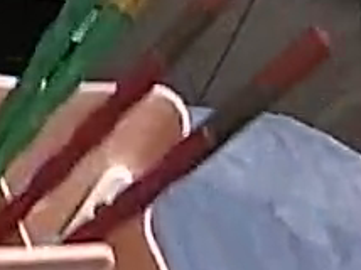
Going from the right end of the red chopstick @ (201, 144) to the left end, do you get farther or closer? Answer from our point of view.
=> farther
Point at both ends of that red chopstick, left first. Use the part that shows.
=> (71, 249) and (326, 34)
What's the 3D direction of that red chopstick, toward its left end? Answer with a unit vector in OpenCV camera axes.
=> x=-0.76, y=0.61, z=0.23
